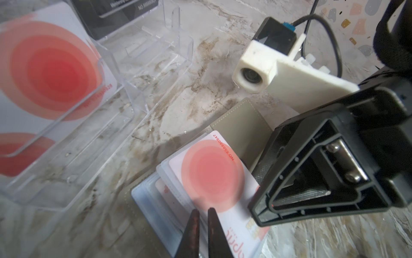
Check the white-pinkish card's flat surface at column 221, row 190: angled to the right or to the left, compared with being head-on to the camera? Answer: Right
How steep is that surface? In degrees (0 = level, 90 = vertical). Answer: 1 deg
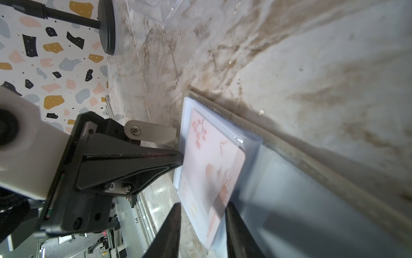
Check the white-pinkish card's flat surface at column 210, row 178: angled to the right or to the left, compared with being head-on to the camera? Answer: Left
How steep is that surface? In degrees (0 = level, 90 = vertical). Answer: 3 deg
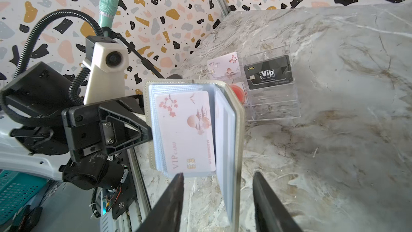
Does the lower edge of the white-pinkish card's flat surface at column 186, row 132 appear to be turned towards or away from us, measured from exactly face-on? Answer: Away
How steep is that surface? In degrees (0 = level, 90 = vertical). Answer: 59 deg
